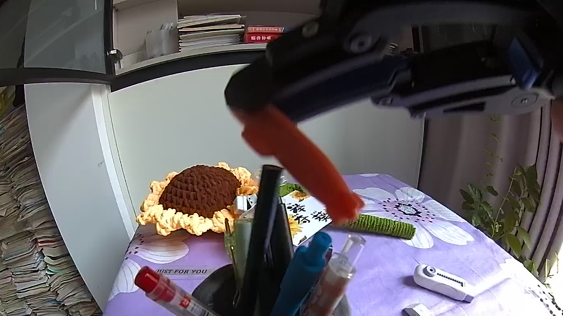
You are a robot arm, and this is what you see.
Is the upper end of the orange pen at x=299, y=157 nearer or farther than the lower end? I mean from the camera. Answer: farther
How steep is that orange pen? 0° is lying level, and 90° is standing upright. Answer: 37 degrees
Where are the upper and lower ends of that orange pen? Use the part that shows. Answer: x=239, y=101 and x=355, y=218
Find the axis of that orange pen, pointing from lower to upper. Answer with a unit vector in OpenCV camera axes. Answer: [-0.64, -0.68, 0.36]
